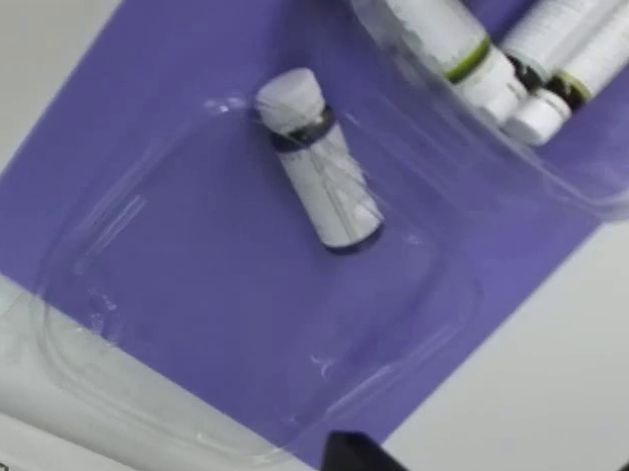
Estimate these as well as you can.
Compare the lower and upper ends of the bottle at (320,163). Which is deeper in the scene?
Lower.
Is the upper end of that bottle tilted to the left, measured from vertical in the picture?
Yes.
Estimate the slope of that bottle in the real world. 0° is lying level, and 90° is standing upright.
2°.
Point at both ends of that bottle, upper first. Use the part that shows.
(277,76) and (362,249)
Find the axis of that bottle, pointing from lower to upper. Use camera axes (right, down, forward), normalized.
x=-0.38, y=-0.75, z=-0.55
